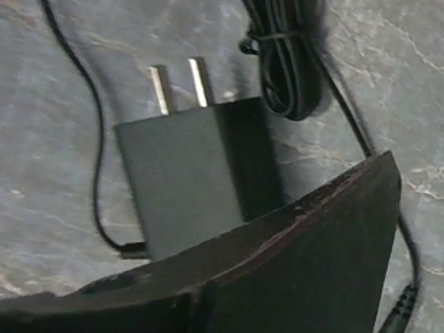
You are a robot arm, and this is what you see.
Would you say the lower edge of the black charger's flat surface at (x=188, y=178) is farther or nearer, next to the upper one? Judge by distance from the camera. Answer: Farther.
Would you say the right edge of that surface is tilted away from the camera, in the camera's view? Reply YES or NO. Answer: NO
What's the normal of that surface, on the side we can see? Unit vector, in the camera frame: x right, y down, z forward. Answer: x=-0.46, y=0.19, z=-0.87
